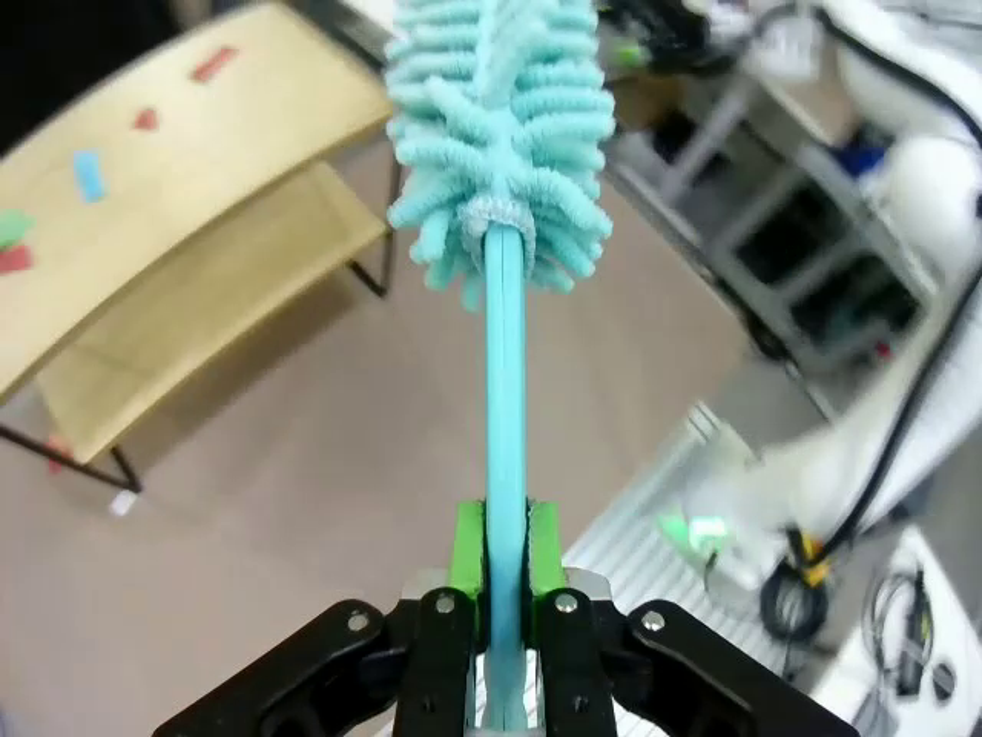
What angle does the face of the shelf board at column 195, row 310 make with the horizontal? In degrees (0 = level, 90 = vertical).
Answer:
1 degree
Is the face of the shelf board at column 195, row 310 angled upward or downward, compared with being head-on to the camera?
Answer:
Up
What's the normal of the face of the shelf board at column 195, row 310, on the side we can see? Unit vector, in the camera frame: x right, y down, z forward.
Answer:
[0.22, -0.33, -0.92]
